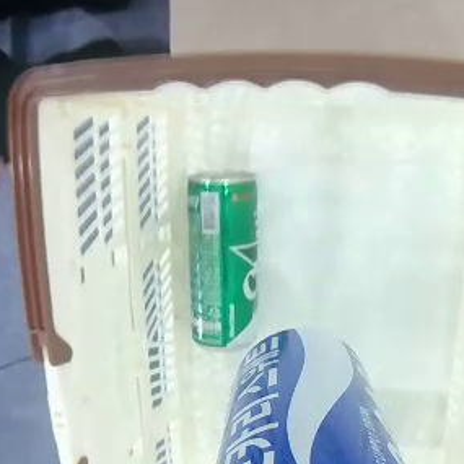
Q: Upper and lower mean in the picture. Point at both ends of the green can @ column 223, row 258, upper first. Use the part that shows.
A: column 224, row 171 and column 223, row 346
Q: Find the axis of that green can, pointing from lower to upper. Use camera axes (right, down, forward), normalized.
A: [0.01, -0.98, -0.21]
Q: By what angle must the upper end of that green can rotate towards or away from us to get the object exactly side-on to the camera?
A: Turn it away from us by 15°
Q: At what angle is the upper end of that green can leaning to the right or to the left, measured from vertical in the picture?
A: 0°
